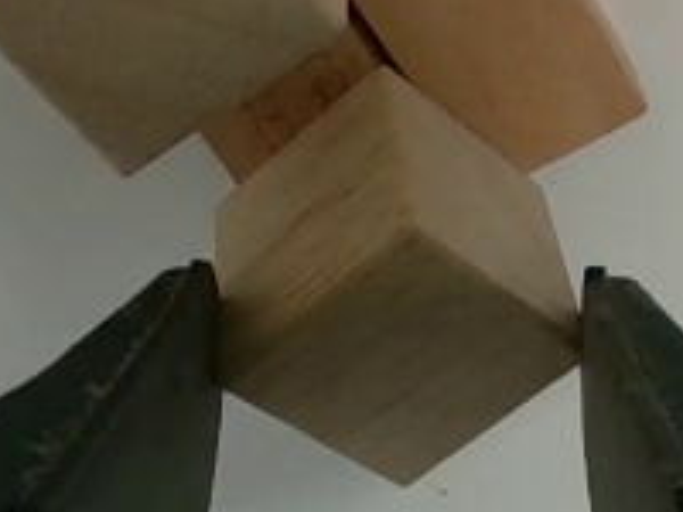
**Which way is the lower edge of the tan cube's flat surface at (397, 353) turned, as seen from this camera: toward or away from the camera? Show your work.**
Normal (right, down, forward): [0.05, 0.64, -0.77]
Result: away from the camera

